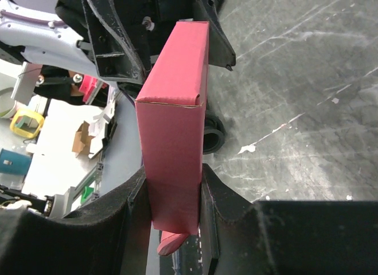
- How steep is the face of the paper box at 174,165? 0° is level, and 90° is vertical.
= 72°
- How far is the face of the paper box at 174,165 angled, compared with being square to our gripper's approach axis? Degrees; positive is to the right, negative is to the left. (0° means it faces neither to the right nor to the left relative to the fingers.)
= -4
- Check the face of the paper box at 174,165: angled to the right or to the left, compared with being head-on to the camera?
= left
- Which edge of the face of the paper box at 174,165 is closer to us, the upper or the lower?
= upper
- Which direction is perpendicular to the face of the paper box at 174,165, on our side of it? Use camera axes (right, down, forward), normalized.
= (-0.07, 0.59, -0.80)
